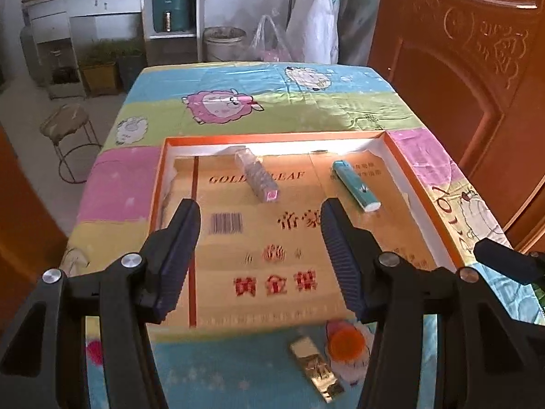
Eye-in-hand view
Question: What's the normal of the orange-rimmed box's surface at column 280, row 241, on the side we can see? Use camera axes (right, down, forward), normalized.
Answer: (0.09, -0.60, -0.79)

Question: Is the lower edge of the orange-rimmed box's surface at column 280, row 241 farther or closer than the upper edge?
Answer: closer

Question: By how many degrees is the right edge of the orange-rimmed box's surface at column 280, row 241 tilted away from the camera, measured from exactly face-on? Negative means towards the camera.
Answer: 8

